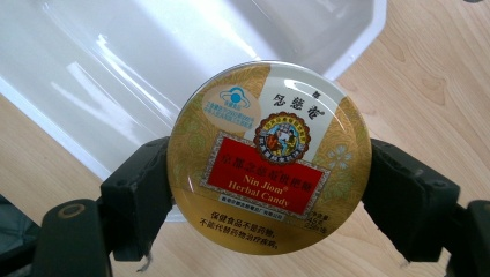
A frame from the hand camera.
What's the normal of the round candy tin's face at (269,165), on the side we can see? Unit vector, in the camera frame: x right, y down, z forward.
x=0.03, y=0.26, z=-0.97
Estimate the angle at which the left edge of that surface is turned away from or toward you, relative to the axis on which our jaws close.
2 degrees toward
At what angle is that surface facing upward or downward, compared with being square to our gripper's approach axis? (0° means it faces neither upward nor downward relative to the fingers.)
3 degrees up
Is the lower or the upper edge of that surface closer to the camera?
Upper
